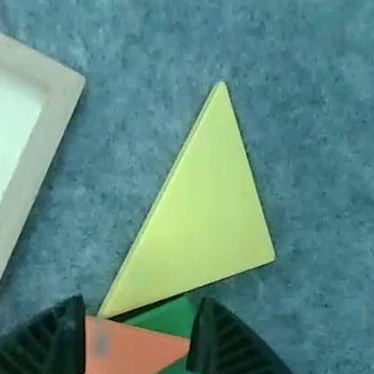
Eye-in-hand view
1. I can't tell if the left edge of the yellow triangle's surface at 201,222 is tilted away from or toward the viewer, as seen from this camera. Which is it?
toward the viewer
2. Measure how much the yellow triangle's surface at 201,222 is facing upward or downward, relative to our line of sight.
3 degrees upward
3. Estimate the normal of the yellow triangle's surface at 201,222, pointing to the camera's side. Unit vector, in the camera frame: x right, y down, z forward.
(0.35, -0.12, -0.93)
